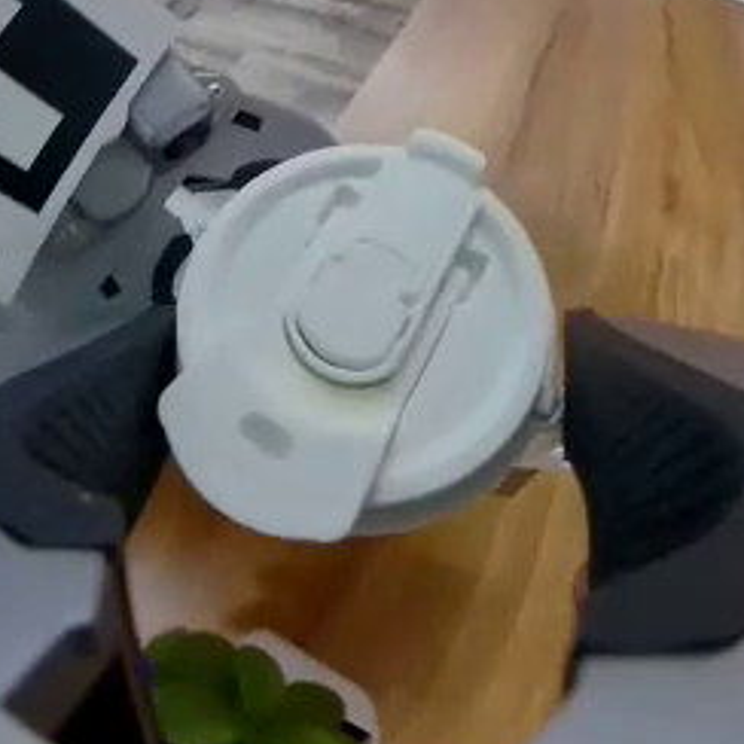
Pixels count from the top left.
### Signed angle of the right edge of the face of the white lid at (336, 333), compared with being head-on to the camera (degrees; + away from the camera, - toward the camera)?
-4

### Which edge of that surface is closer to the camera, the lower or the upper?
lower

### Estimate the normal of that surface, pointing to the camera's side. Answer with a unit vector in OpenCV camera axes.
(0.01, -0.10, -0.99)

